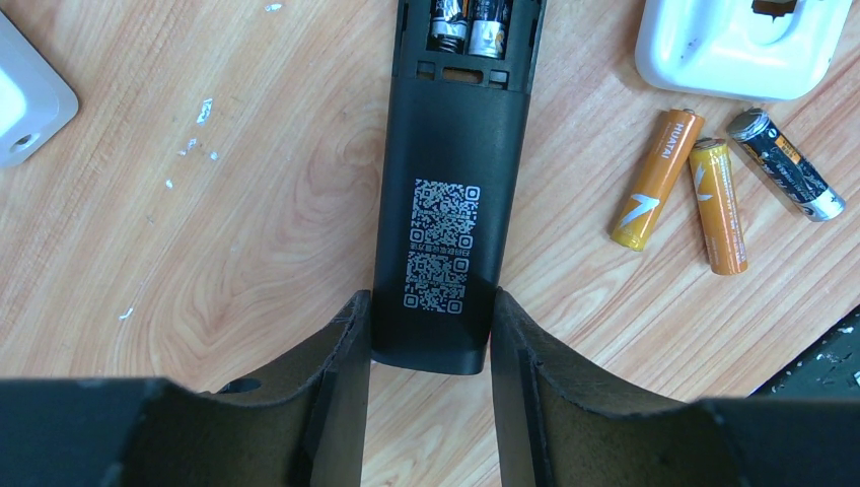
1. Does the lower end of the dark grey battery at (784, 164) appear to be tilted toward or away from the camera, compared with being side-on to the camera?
Away from the camera
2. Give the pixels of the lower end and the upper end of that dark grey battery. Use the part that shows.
(833, 217) and (739, 114)
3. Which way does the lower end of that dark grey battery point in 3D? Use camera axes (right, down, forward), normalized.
x=0.76, y=0.63, z=0.17
